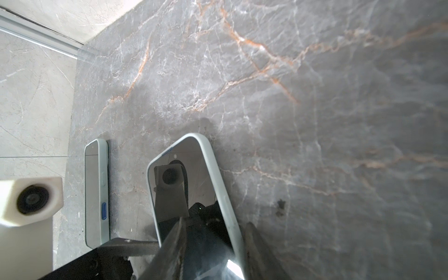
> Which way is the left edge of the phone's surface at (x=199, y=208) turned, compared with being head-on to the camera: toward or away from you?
away
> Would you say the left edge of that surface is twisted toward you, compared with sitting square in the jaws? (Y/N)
N
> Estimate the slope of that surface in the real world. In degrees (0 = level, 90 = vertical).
3°
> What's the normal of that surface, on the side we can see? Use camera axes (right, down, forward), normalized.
[-0.52, -0.10, -0.85]
